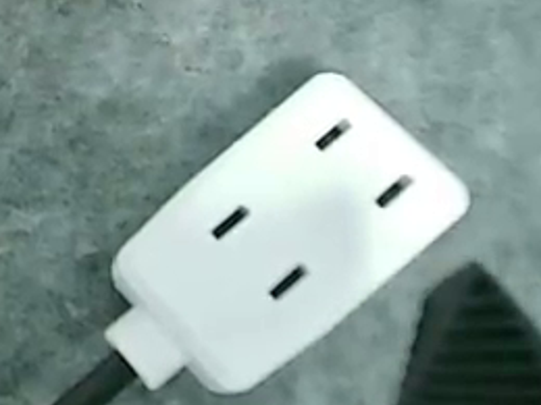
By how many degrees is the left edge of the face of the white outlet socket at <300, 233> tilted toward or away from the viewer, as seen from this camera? toward the viewer by 11°
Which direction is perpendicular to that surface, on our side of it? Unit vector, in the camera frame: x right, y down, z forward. x=0.17, y=-0.19, z=-0.97
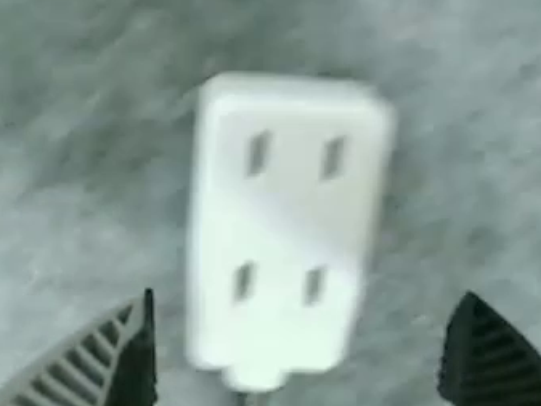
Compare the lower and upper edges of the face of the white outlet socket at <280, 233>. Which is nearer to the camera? the upper edge
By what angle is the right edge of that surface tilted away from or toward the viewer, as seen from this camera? away from the viewer by 5°
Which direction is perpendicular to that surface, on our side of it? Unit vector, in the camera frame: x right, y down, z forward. x=0.07, y=0.39, z=-0.92
